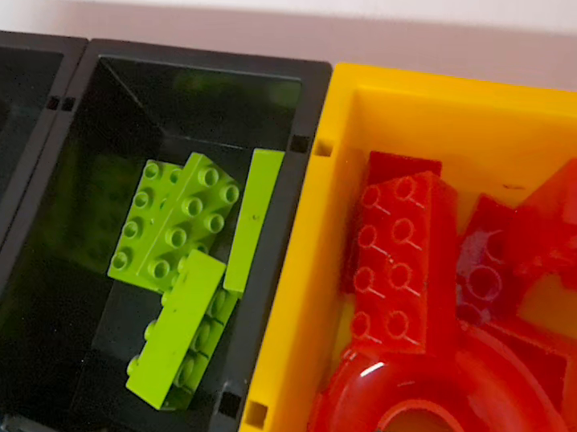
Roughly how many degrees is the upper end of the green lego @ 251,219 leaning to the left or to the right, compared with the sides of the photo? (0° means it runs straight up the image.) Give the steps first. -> Ends: upper 270,148; lower 231,292
Result: 15 deg to the right.
